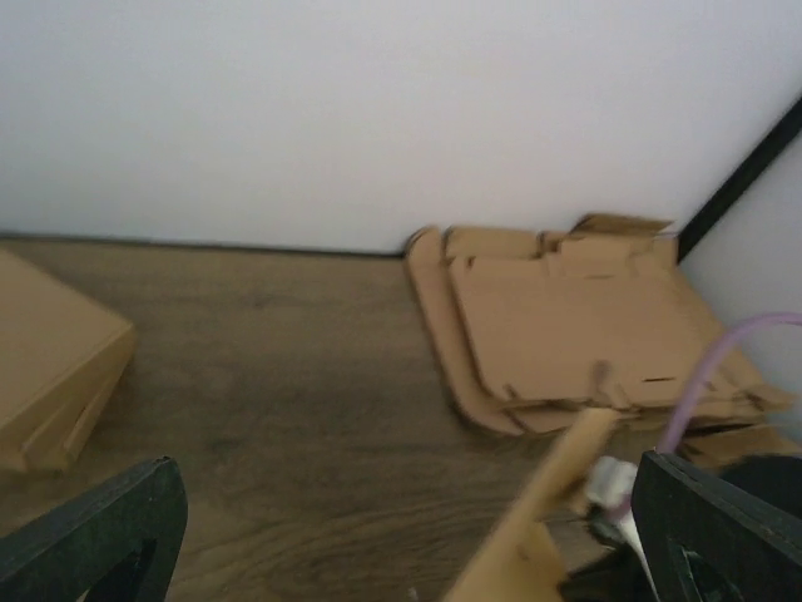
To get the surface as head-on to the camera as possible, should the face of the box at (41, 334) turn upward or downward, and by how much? Turn it 39 degrees downward.
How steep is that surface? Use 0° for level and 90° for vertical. 1 degree.
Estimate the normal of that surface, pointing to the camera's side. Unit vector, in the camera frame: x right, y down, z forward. [0.29, -0.67, -0.69]
